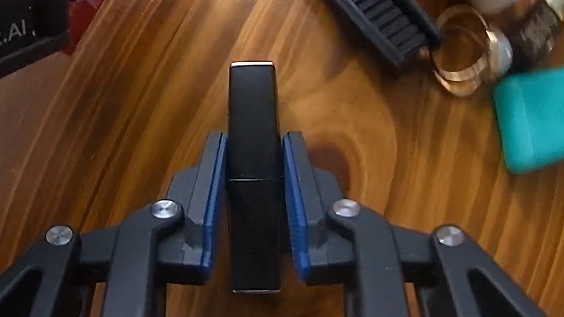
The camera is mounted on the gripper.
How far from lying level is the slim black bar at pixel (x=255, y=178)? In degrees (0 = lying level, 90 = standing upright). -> 0°.
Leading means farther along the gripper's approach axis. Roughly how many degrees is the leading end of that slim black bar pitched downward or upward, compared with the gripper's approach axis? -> Upward by 51°.
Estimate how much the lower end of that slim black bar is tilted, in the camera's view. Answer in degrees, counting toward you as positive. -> 4
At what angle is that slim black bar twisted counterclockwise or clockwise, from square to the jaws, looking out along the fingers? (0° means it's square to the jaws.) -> Counterclockwise by 1°.
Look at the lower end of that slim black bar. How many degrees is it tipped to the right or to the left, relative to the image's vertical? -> To the right by 1°.
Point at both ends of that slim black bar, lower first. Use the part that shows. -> (x=257, y=293) and (x=253, y=62)
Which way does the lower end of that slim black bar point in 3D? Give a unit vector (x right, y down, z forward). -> x=0.04, y=0.99, z=-0.11
